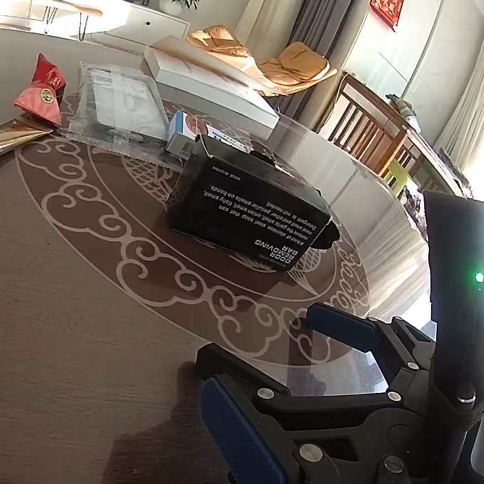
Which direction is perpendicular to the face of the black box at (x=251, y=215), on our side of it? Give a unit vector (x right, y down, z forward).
x=0.19, y=0.65, z=-0.74
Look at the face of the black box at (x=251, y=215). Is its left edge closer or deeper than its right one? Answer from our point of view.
Closer.
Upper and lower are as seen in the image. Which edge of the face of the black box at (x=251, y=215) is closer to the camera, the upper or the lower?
Upper.
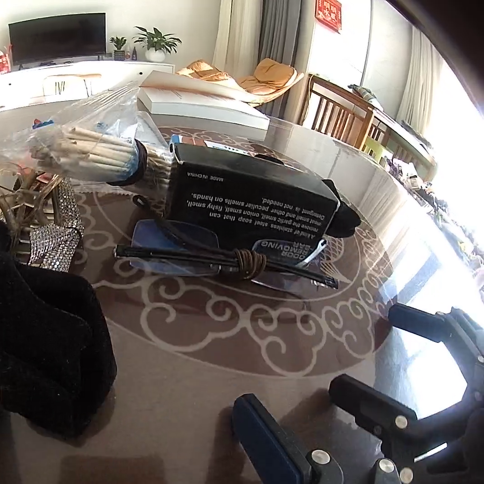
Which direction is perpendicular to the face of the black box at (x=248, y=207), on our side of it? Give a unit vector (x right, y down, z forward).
x=0.26, y=0.58, z=-0.77
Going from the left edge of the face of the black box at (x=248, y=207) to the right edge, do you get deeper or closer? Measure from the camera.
Deeper.
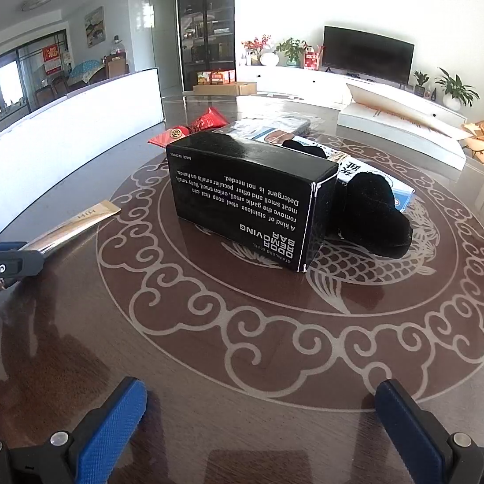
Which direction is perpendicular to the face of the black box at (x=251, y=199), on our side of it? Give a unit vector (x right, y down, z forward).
x=-0.60, y=0.50, z=-0.62
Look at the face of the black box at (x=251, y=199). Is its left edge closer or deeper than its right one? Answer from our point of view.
Deeper.
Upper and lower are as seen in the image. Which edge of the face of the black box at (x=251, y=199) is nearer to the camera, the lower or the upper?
Upper.
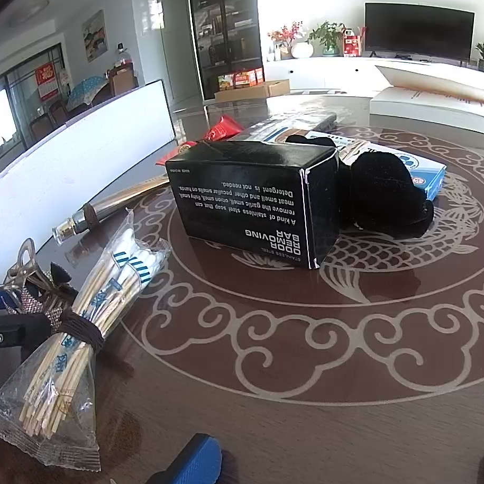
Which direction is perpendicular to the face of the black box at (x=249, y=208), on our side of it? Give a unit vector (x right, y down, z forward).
x=-0.62, y=0.52, z=-0.58
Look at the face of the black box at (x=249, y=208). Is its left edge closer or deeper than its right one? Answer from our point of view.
Deeper.
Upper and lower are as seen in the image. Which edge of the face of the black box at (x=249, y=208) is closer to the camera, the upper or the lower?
Upper.
